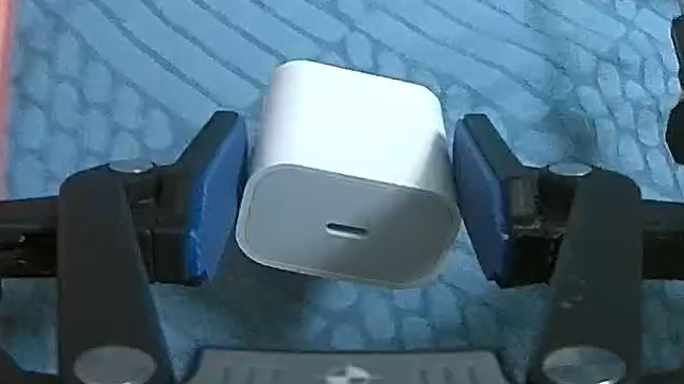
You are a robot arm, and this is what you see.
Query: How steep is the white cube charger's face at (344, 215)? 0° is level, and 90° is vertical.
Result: 63 deg
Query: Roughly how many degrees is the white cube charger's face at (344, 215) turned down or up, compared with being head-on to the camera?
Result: 41 deg down
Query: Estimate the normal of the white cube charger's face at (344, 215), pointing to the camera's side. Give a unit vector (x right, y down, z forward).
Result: x=-0.07, y=0.64, z=-0.77
